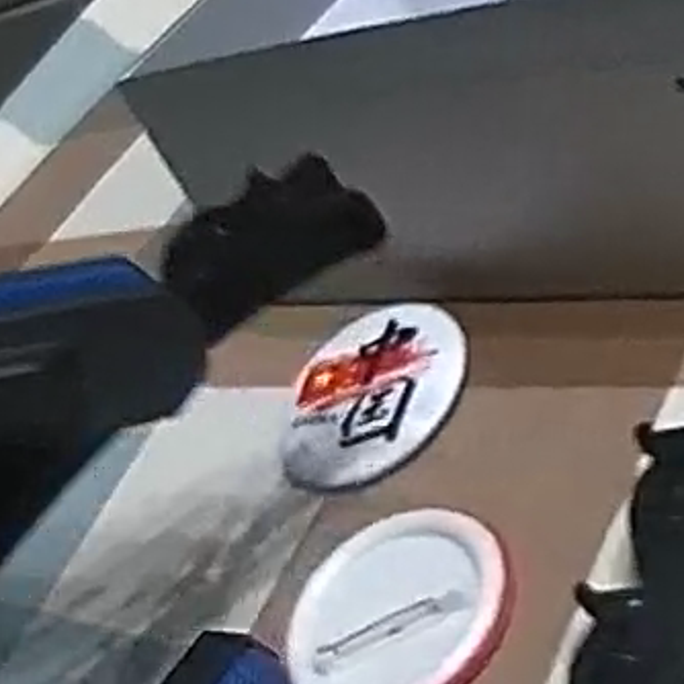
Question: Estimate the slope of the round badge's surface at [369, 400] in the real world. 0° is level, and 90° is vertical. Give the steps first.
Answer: Normal (right, down, forward): (-0.54, -0.62, -0.57)
Up: (-0.50, -0.70, -0.51)
Result: 7°

